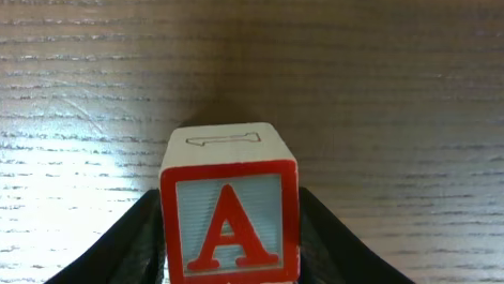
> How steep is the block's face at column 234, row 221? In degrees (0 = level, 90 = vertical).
5°
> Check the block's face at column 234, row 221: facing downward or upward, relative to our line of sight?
Down
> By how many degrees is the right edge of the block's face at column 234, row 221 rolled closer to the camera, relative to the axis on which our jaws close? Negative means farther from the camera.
-3
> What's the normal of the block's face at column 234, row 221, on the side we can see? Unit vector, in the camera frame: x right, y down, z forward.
[0.13, 0.21, -0.97]
